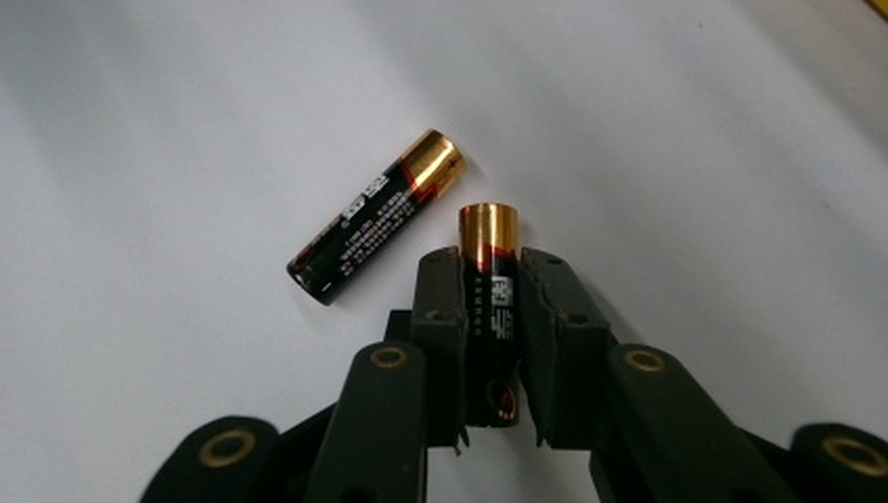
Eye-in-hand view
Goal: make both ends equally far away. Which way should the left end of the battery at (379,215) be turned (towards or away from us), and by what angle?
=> Turn it 6 degrees away from us.
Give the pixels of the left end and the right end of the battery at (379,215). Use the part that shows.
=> (303,287) and (454,144)
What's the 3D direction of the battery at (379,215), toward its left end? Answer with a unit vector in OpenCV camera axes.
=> x=-0.70, y=0.70, z=-0.15
